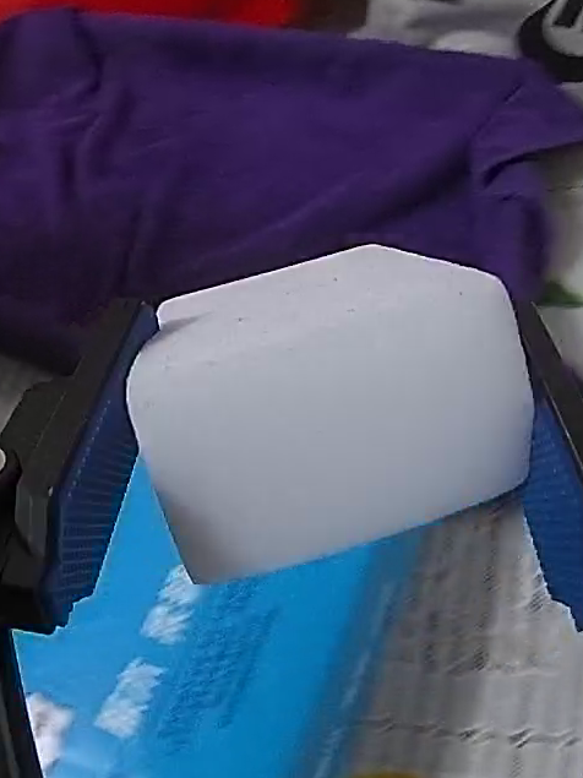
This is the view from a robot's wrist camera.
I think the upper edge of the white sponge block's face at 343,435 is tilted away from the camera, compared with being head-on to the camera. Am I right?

no

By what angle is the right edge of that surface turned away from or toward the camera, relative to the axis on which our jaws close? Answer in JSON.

{"direction": "none", "degrees": 0}

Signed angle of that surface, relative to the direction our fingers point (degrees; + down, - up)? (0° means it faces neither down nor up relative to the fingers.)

-24

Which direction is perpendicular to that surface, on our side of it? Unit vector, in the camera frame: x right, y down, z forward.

[-0.05, 0.19, -0.98]

